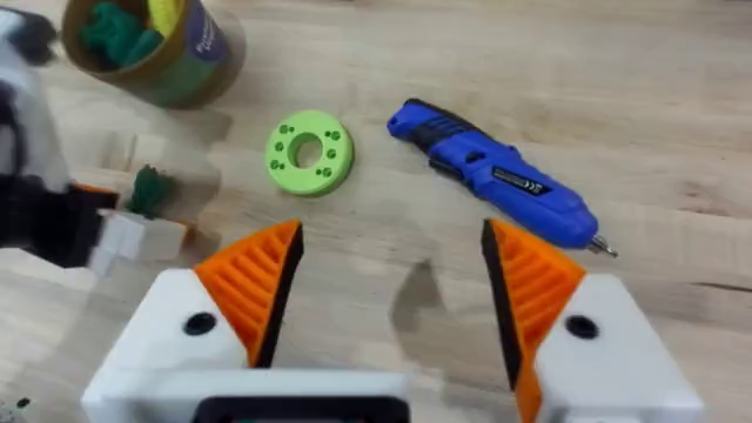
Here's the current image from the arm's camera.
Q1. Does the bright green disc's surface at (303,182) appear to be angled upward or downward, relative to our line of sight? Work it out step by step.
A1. Normal (right, down, forward): [-0.23, -0.19, -0.95]
Result: upward

